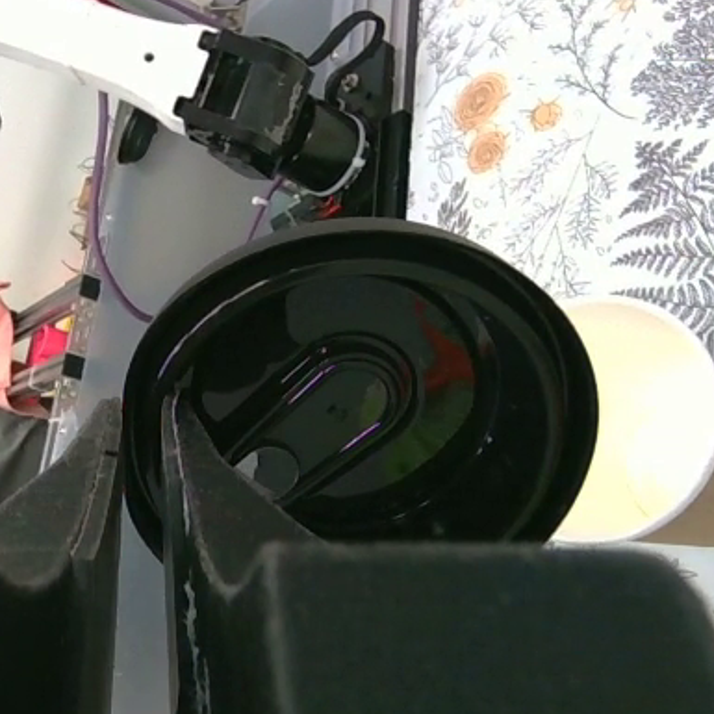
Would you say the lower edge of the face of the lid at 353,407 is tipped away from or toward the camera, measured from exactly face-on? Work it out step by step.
Normal (right, down, forward): x=0.20, y=0.46, z=-0.86
Result: Away from the camera.
